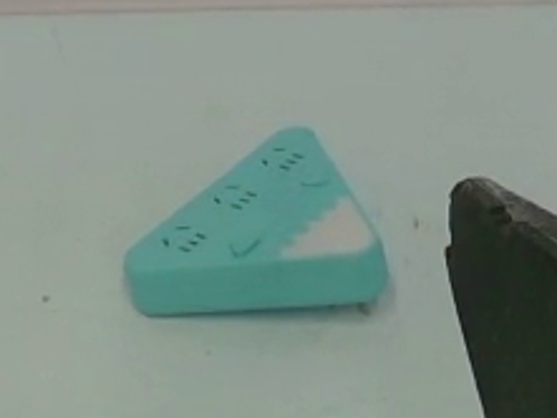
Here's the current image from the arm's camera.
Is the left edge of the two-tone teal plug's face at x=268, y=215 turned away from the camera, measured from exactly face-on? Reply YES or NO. YES
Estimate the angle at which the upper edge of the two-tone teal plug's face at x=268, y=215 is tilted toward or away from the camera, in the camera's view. away by 55 degrees
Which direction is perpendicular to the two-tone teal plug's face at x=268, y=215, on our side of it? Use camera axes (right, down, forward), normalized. [-0.15, -0.81, -0.57]
